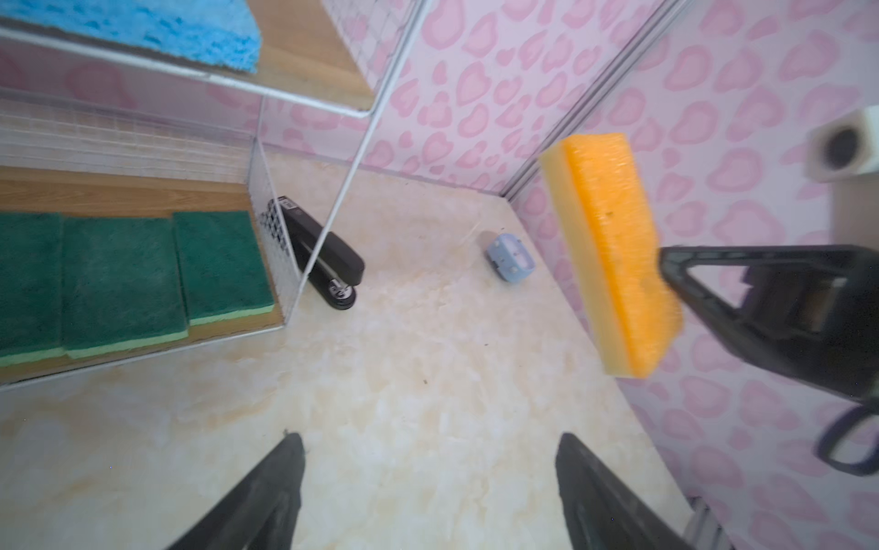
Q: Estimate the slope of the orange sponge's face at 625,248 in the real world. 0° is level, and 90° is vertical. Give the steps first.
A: Normal (right, down, forward): [0.56, -0.18, -0.81]
Up: [0.53, -0.55, -0.64]
Result: 24°.
